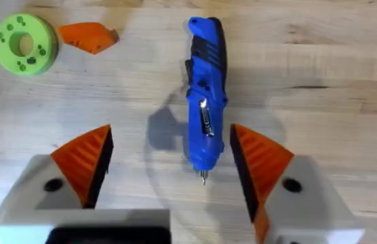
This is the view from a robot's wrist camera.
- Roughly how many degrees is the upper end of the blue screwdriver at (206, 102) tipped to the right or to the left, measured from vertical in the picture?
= 2 degrees to the right.
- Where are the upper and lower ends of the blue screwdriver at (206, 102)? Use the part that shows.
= (209, 16) and (203, 183)
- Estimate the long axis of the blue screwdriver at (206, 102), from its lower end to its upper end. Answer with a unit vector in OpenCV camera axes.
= (0.03, -1.00, -0.06)
